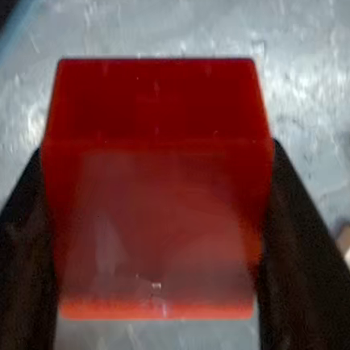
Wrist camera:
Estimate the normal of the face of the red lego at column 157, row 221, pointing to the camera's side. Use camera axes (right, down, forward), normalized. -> (0.02, 0.77, -0.64)
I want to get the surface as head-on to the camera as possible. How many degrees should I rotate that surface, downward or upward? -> turn it 54° upward
